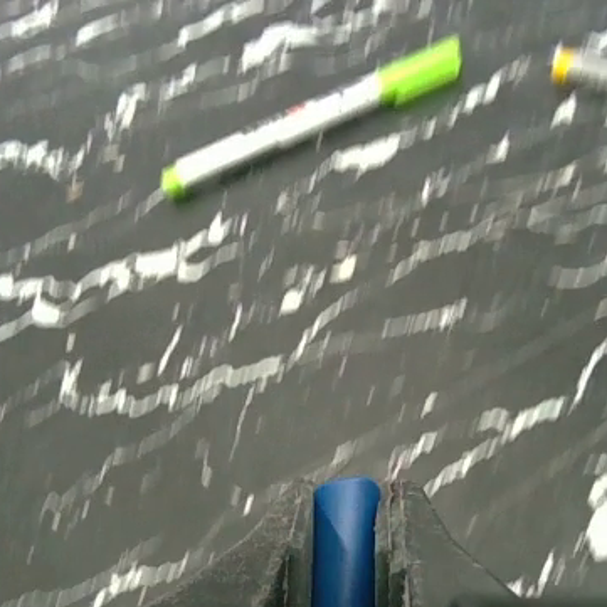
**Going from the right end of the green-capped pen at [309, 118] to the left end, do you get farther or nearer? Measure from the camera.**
Nearer.

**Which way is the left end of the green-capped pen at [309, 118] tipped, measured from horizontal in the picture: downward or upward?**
Downward.

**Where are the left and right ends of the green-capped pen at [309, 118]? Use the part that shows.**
[160, 184] and [462, 53]

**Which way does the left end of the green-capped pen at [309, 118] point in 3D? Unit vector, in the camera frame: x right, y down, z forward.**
x=-0.90, y=0.43, z=-0.11

